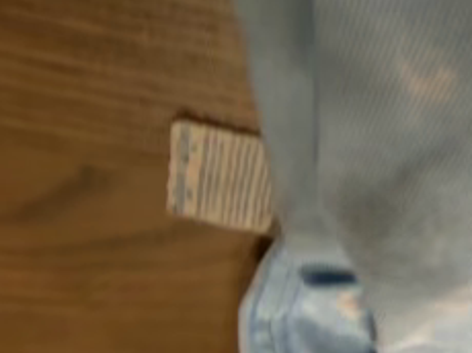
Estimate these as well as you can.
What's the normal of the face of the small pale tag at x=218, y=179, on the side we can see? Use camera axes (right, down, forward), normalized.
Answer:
(-0.18, 0.70, -0.69)
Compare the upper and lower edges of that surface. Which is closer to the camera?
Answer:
Upper.
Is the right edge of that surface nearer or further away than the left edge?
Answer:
Nearer.
